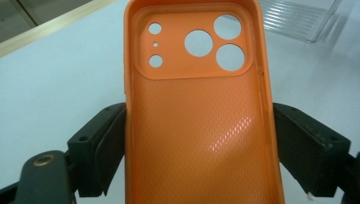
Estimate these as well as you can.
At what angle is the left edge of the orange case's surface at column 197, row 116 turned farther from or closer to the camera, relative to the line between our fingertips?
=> 0 degrees.
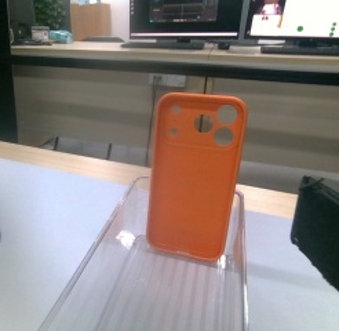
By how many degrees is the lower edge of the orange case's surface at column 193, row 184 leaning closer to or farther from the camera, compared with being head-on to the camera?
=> 17 degrees farther from the camera.
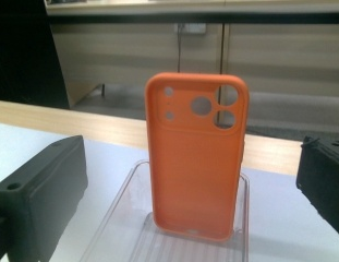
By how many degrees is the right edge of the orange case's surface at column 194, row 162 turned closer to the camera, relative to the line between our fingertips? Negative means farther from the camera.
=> 14
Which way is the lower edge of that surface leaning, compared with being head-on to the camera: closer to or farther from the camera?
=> Farther from the camera.
